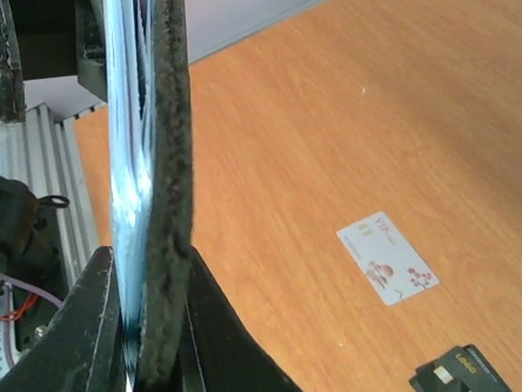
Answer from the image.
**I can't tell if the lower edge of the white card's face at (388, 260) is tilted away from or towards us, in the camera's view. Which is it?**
towards us

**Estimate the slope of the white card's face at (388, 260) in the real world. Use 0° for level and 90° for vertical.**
1 degree

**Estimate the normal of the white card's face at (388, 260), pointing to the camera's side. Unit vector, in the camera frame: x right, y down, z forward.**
x=-0.17, y=-0.52, z=-0.83

